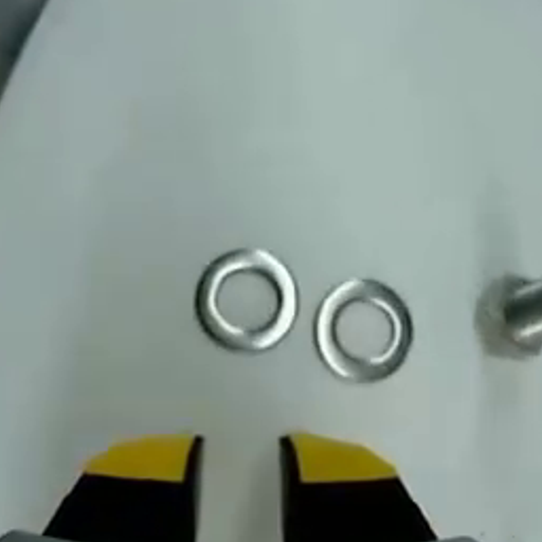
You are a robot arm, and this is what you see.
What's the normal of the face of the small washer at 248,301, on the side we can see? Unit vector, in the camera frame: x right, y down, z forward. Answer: x=0.07, y=-0.29, z=-0.96
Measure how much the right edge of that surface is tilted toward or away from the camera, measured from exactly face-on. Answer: Away from the camera by 2 degrees
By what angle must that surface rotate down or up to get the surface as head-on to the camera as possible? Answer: Turn it down by 13 degrees
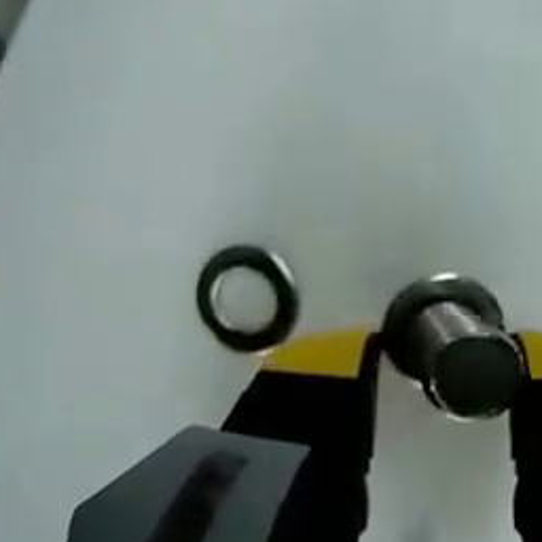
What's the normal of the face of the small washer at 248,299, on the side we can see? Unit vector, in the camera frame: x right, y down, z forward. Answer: x=-0.27, y=0.03, z=-0.96
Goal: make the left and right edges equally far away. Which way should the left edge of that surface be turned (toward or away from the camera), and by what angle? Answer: Turn it toward the camera by 18 degrees
